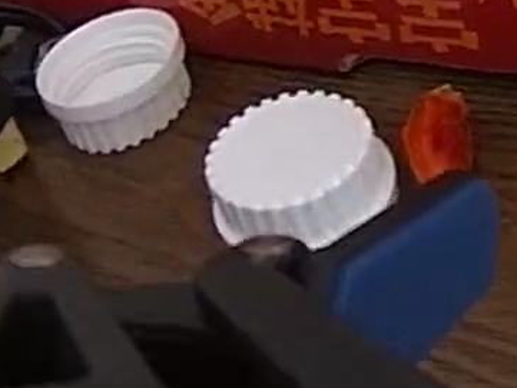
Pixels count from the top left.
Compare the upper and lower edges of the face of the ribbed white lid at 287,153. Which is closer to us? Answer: lower
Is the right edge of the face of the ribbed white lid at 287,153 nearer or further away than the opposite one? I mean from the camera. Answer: nearer
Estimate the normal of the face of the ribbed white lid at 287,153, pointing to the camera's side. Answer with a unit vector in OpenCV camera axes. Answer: (-0.31, -0.73, -0.61)
